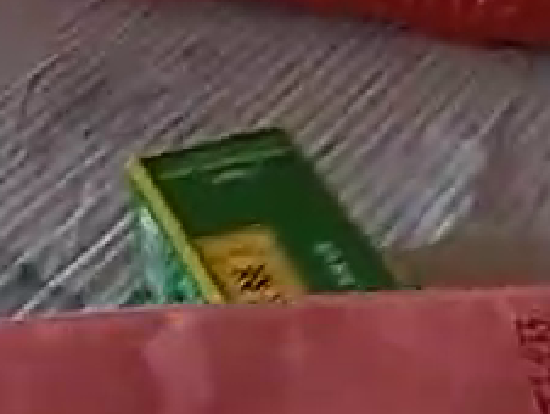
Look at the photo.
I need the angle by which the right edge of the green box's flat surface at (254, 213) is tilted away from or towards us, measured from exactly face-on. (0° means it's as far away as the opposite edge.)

away by 3°

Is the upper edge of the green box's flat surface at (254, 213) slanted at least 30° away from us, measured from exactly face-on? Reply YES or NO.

YES

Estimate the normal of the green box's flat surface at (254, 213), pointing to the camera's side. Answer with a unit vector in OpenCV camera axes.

[0.04, -0.80, -0.60]

